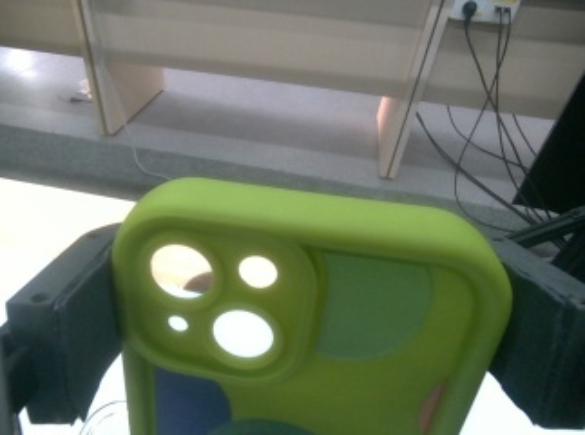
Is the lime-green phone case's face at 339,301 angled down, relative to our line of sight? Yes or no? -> yes
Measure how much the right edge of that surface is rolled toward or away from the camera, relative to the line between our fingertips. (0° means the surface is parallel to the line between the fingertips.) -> toward by 7°
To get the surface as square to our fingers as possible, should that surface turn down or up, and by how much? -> turn it up by 4°
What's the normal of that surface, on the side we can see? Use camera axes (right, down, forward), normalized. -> (-0.02, 0.36, -0.93)
